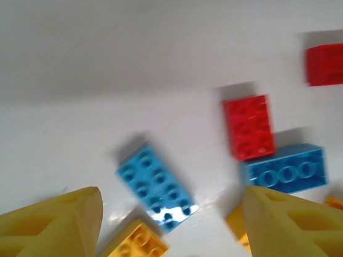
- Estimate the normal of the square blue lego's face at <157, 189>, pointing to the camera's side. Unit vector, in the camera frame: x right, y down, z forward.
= [0.14, 0.08, -0.99]
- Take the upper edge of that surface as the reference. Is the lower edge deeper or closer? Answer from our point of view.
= Deeper
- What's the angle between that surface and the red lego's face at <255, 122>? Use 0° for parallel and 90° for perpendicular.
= 4°
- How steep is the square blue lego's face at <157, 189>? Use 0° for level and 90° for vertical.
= 4°
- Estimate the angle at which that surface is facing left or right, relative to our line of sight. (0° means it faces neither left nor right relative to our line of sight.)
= 5° right
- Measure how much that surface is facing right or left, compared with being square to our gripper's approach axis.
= 9° right
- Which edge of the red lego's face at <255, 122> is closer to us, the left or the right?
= Left
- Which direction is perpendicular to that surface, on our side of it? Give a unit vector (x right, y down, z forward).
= [0.12, 0.14, -0.98]
